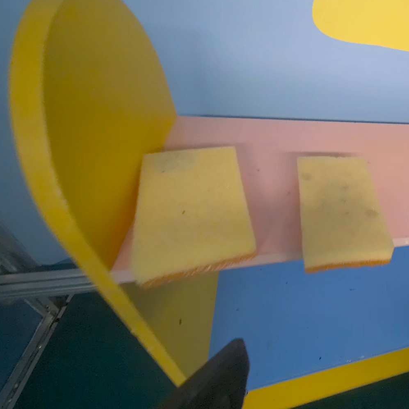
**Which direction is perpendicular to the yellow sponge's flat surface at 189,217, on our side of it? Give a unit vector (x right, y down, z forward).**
(-0.17, -0.67, -0.72)

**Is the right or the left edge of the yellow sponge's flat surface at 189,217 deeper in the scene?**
The left edge

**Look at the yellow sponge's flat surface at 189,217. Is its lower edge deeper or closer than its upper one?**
Closer

